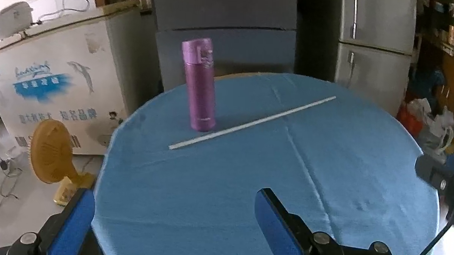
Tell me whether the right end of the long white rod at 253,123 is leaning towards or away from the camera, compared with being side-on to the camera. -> Away from the camera.
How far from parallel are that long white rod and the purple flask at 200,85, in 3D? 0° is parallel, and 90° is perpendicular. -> 88 deg.
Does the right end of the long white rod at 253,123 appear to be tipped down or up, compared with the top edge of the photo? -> Up.
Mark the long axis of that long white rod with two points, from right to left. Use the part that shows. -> 335,97 and 168,148
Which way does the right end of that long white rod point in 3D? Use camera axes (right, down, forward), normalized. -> (0.88, -0.25, 0.40)
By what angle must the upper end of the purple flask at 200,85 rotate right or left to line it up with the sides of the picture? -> Turn it right by 5 deg.
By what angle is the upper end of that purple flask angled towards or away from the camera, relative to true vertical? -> Towards the camera by 2 deg.
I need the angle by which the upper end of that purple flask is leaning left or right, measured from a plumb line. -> Left by 1 deg.
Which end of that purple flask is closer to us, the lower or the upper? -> The upper end.
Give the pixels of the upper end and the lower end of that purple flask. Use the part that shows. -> 195,38 and 204,131
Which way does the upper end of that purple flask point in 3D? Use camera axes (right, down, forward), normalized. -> (0.00, -0.81, -0.59)
